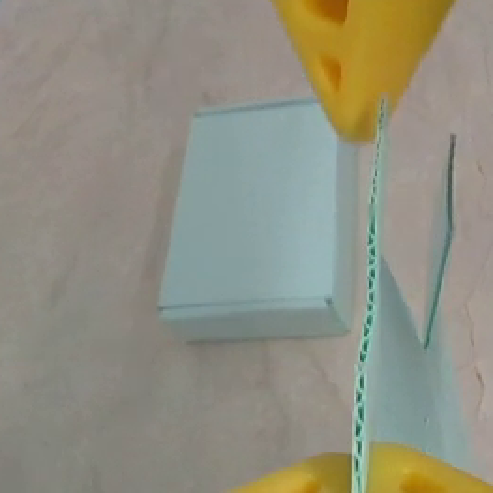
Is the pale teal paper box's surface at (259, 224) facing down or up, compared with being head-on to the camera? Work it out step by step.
Normal (right, down, forward): [-0.32, -0.47, -0.82]
Result: Up.
